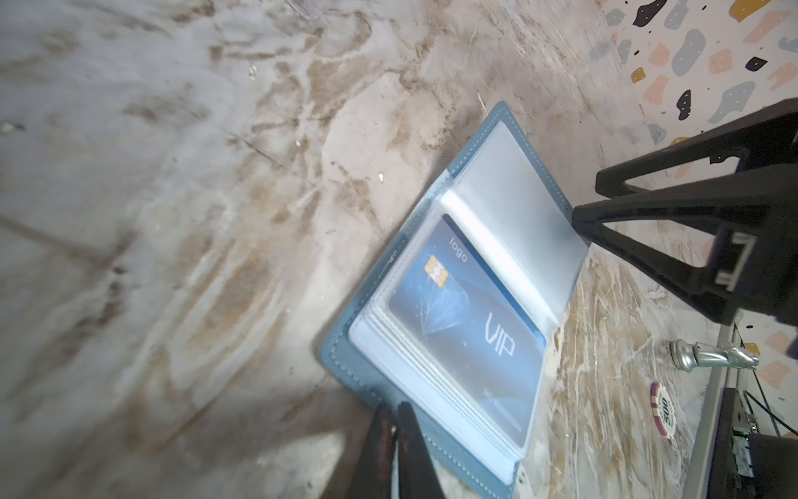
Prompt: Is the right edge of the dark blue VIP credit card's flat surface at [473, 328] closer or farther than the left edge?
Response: farther

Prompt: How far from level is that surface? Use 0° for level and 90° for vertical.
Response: 0 deg

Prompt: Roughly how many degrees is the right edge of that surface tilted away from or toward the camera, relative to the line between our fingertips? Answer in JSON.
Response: {"direction": "away", "degrees": 32}

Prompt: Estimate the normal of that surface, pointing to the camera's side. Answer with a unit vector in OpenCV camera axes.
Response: [0.56, -0.28, -0.78]

